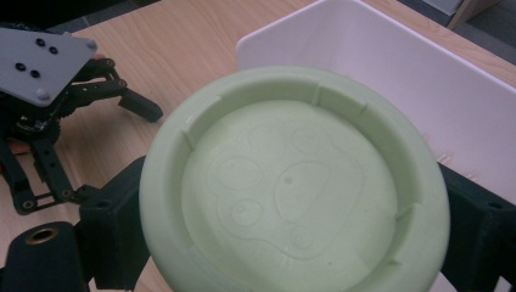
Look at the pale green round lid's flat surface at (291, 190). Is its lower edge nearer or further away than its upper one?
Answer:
nearer
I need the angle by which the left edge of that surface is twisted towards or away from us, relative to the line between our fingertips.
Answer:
away from us by 1°
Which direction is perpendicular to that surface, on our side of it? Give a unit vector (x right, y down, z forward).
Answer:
x=-0.01, y=-0.49, z=-0.87
